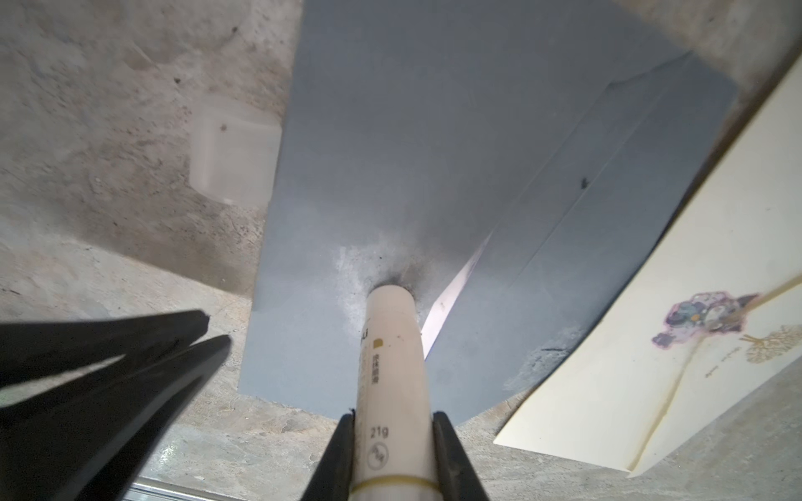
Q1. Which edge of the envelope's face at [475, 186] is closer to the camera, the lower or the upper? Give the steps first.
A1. Normal (right, down, forward): [-0.01, 0.47, -0.88]
Result: the upper edge

